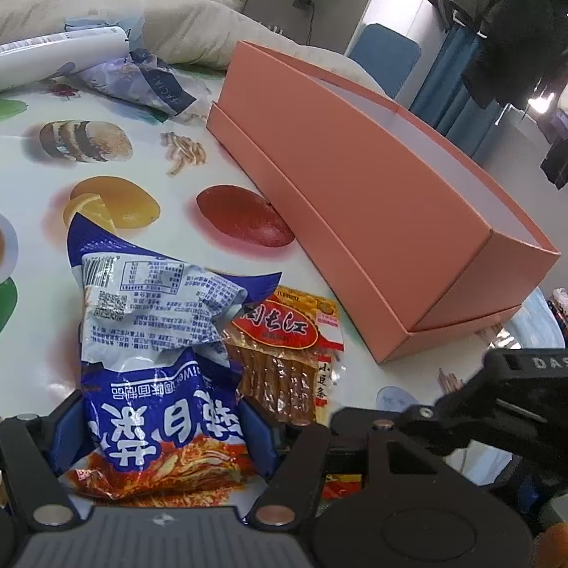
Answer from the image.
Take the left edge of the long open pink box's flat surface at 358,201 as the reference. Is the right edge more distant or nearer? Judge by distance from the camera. Nearer.
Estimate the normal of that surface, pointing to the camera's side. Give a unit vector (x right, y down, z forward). [-0.77, 0.03, -0.63]
